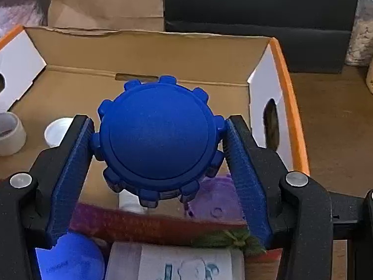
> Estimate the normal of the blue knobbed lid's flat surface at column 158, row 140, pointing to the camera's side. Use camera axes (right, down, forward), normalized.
x=0.11, y=-0.26, z=-0.96
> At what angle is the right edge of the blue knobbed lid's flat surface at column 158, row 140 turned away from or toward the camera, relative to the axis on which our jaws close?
1° away from the camera
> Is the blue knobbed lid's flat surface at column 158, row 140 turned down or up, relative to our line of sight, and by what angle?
15° up
